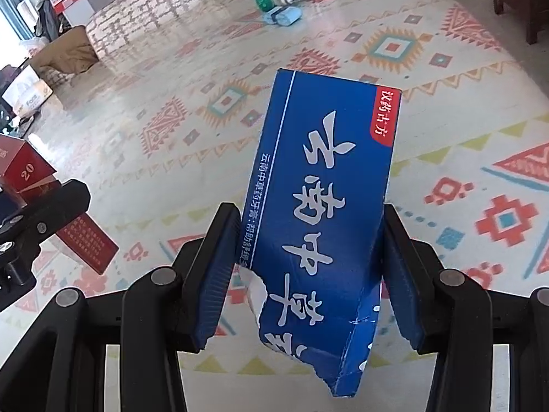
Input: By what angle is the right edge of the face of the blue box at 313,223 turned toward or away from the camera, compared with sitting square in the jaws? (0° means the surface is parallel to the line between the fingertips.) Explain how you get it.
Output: Normal (right, down, forward): x=-0.33, y=-0.04, z=-0.94
Line between the fingertips: x=1.00, y=0.01, z=-0.08
Result: 15° toward
